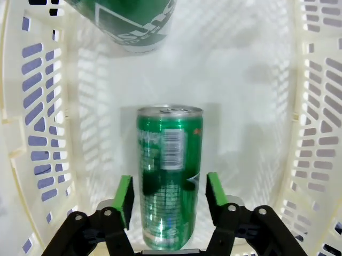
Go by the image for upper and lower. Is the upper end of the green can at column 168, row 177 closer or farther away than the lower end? closer
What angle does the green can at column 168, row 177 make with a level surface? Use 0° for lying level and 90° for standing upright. 3 deg
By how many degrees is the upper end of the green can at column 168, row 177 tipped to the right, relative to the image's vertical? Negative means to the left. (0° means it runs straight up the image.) 1
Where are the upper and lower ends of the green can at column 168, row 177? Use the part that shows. column 169, row 104 and column 167, row 250
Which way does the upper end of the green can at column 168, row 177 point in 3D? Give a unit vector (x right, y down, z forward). x=0.01, y=-0.99, z=-0.17
